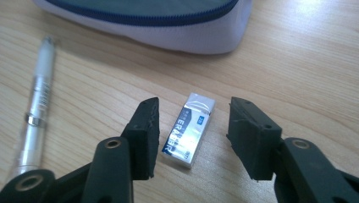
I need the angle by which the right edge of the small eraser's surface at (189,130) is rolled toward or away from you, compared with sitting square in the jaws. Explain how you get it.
Normal (right, down, forward): x=-0.02, y=-0.52, z=-0.85
Line between the fingertips: x=1.00, y=0.01, z=0.01
Result: toward by 2°
